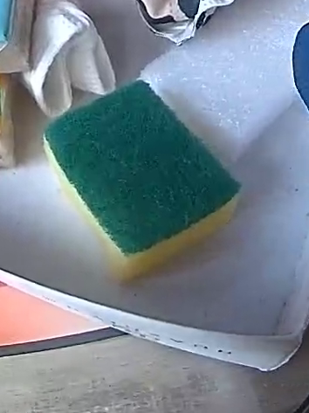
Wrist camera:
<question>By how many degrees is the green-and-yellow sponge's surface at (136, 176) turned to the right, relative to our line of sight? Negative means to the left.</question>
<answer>-1</answer>
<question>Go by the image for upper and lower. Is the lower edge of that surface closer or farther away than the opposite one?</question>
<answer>Closer.</answer>
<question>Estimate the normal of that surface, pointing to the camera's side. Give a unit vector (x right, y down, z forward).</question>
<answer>x=0.01, y=-0.41, z=-0.91</answer>
